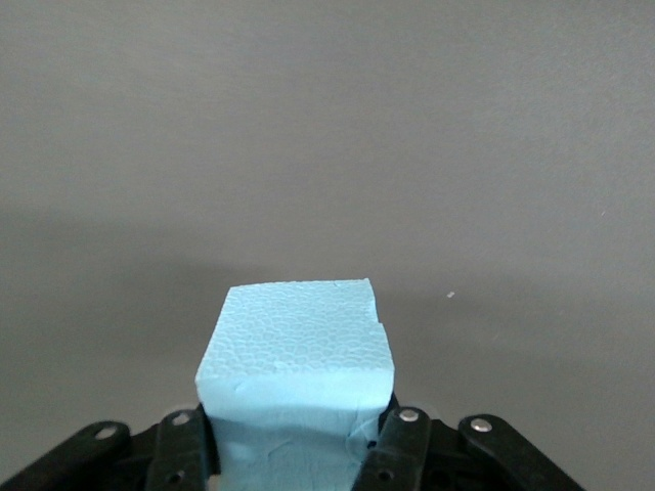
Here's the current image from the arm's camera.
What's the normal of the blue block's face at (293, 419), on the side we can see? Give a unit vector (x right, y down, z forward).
(0.02, 0.26, -0.97)

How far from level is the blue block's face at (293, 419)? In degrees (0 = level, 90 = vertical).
5°

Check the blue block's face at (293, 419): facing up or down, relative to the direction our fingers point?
Down

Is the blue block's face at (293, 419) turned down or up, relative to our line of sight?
Down

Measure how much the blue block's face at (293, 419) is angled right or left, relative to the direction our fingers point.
Right by 2°

